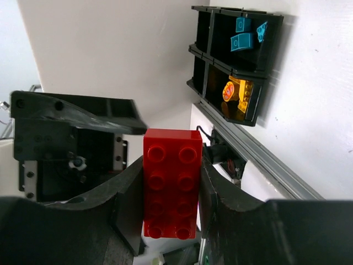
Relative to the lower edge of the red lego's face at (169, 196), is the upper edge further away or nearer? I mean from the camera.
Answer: nearer
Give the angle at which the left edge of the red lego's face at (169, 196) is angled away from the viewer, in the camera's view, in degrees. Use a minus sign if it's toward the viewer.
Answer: 2
